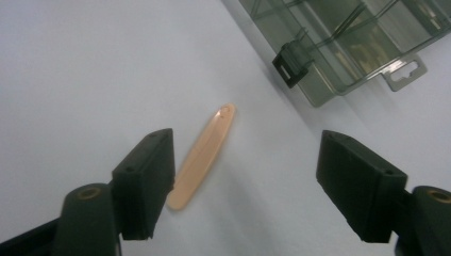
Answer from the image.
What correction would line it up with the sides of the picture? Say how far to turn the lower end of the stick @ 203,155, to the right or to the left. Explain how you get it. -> Ends: lower 173,210; upper 230,103
Result: turn it right by 28°
